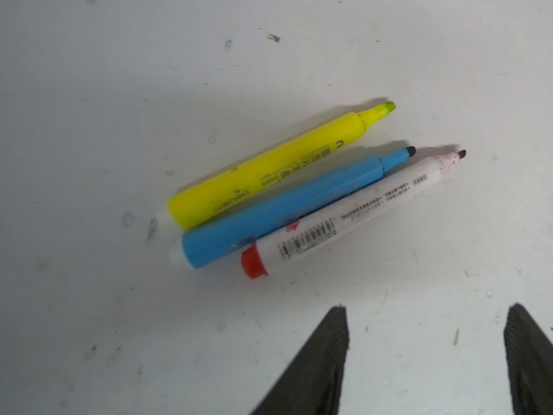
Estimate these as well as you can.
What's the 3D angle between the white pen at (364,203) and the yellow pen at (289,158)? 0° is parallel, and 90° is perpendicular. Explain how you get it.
Ends: left (242,267); right (465,151)
Axis, right to left (right, down, forward): x=-0.92, y=0.40, z=0.00
Other ends: right (394,104); left (146,231)
Other axis, left to right: x=0.88, y=-0.48, z=0.00
Result: 6 degrees.
